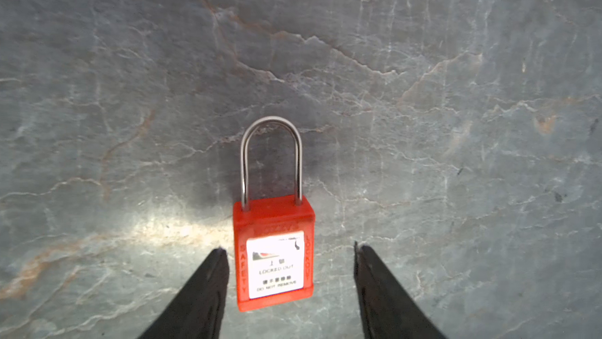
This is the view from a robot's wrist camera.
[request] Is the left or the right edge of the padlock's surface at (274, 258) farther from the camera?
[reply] The right edge
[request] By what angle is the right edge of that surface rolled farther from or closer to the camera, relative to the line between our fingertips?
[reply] Farther from the camera by 13 degrees
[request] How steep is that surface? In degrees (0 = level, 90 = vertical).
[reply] 1 degree
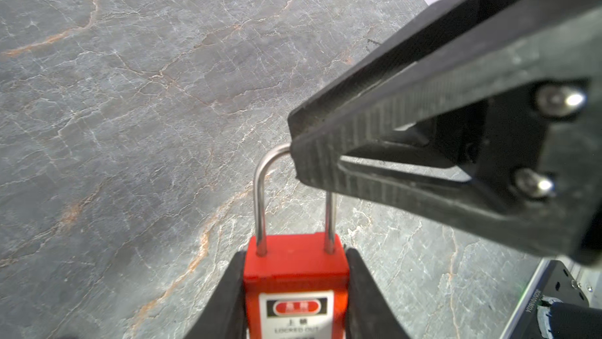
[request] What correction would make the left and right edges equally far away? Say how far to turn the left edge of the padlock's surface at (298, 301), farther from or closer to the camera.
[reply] Turn it farther from the camera by 6 degrees
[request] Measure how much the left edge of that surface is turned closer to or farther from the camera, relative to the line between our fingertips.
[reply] Closer to the camera by 2 degrees
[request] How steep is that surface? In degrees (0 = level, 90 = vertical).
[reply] 39 degrees
